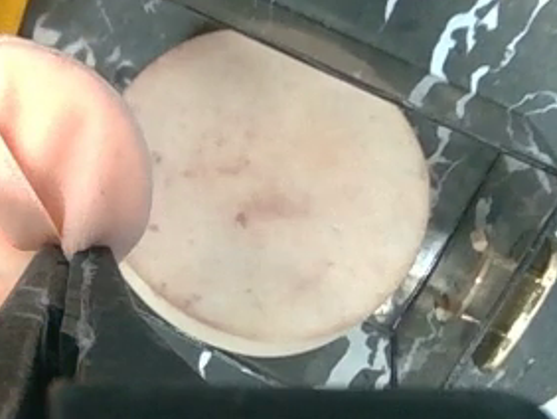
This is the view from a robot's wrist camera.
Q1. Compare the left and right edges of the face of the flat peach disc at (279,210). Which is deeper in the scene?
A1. The right edge.

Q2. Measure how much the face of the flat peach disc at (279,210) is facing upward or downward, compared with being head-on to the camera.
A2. Upward by 19 degrees.

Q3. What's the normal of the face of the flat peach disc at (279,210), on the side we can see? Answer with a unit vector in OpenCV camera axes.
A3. (0.18, -0.32, -0.93)

